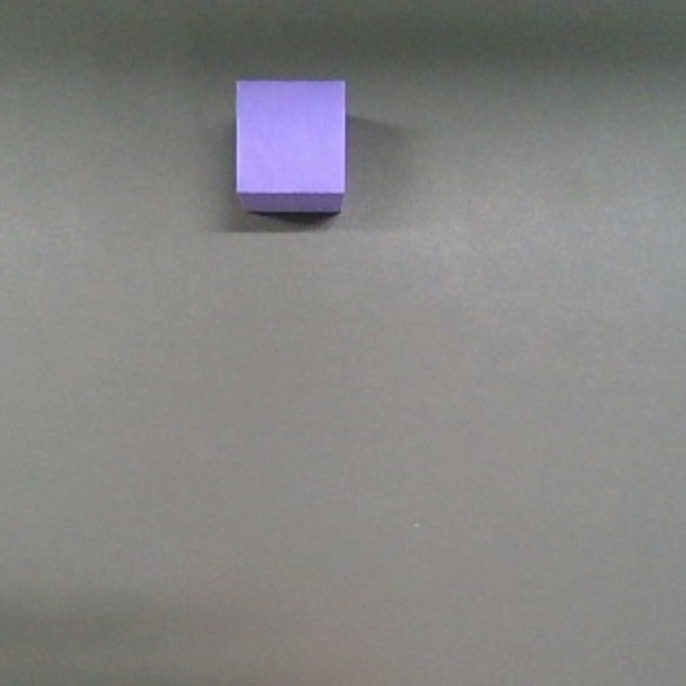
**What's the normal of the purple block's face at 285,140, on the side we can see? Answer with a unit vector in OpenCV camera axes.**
[0.02, -0.01, -1.00]

